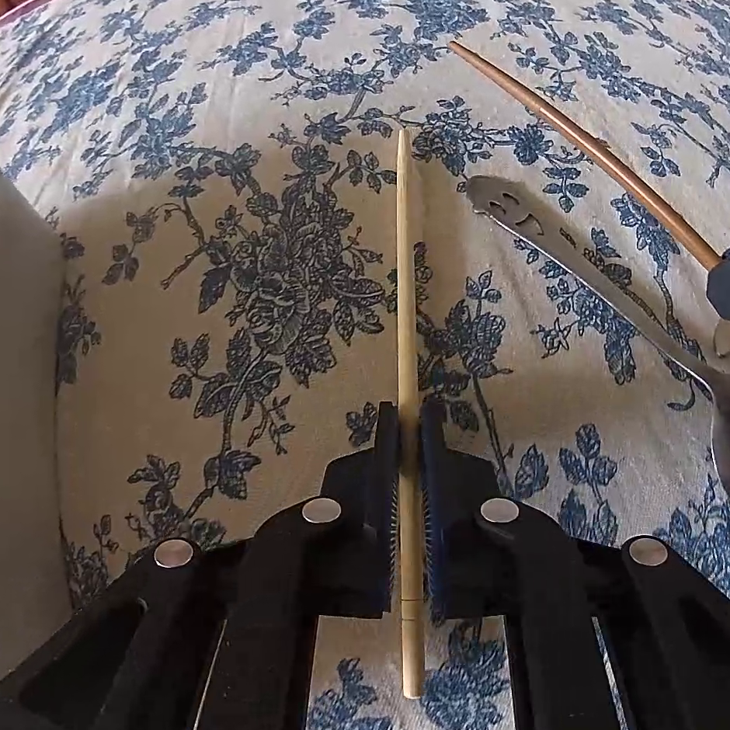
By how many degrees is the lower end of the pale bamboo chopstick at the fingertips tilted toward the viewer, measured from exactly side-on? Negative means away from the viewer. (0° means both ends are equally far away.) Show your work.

Ends: lower (414, 698); upper (402, 129)
Axis, upper to lower (right, down, forward): x=-0.02, y=0.91, z=-0.41
Result: 27

